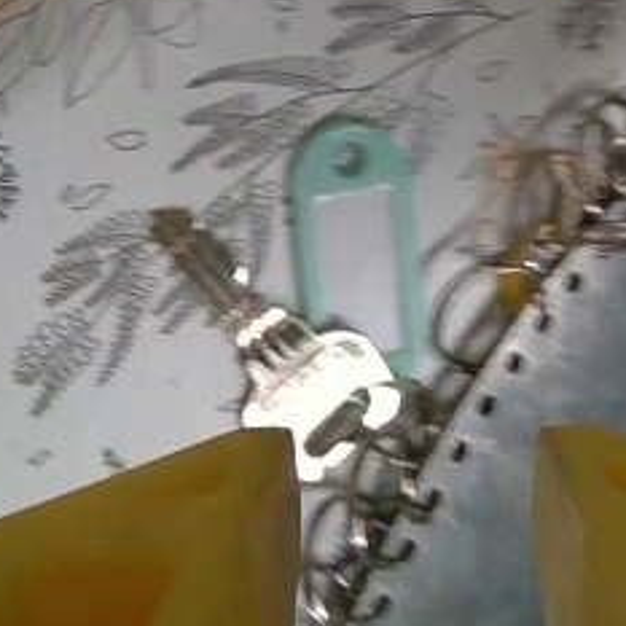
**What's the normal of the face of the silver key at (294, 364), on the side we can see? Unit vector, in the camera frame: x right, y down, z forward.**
[0.44, 0.18, -0.88]

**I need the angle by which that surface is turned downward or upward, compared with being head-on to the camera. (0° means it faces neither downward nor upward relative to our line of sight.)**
14 deg down

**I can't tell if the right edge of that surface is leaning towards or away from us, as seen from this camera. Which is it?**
away

